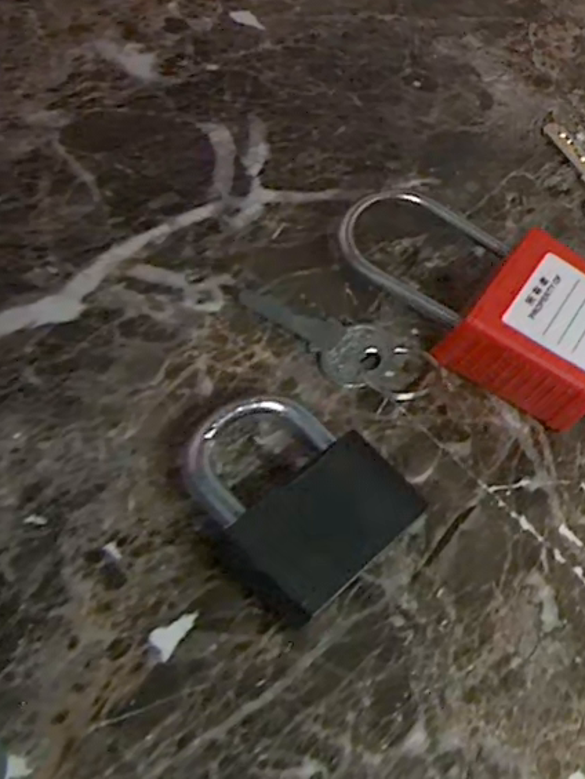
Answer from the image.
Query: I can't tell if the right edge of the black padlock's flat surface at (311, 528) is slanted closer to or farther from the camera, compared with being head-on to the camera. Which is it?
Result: Farther.
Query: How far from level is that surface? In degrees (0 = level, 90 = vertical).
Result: 2°.
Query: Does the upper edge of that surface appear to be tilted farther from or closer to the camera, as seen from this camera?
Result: Farther.
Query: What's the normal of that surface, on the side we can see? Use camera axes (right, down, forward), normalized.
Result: x=0.35, y=-0.39, z=-0.85
